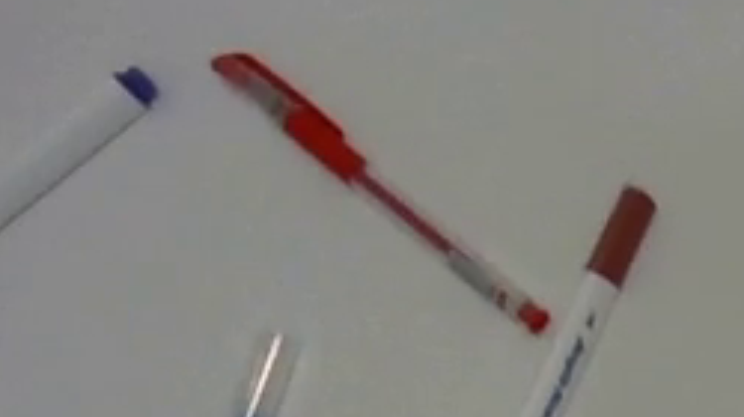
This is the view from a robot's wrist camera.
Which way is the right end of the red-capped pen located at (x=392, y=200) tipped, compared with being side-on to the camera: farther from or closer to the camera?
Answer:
closer
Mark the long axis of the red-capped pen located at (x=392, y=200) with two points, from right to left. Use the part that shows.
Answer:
(x=543, y=329) and (x=219, y=52)
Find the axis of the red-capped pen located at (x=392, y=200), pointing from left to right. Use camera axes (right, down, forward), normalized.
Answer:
(0.63, 0.54, -0.56)
